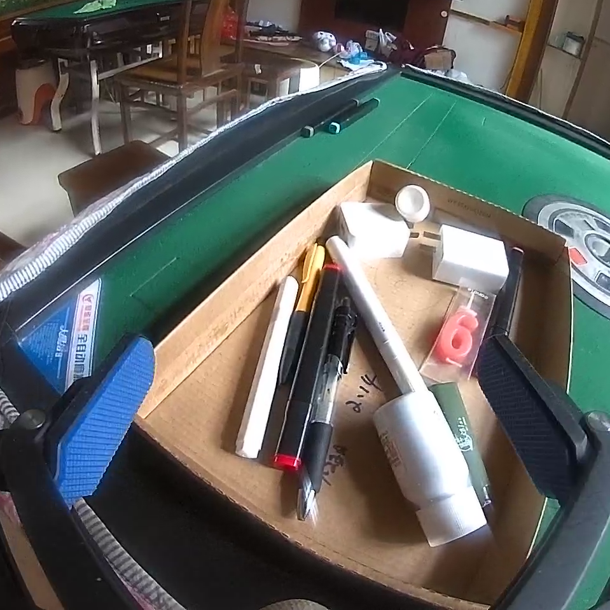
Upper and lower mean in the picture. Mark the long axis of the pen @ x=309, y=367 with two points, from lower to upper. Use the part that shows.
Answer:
x=284, y=469 and x=334, y=264
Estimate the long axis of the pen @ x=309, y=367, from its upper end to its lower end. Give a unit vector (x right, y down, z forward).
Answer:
(-0.21, 0.74, -0.64)
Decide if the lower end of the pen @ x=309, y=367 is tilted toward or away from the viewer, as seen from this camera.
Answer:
toward
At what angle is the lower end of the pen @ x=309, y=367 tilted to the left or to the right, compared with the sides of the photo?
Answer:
14° left
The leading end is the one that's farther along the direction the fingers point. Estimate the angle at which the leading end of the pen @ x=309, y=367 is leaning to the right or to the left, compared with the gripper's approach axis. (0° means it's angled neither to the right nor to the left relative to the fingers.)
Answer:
12° right
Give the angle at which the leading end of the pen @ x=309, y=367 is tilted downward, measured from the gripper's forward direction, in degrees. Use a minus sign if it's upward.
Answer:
-22
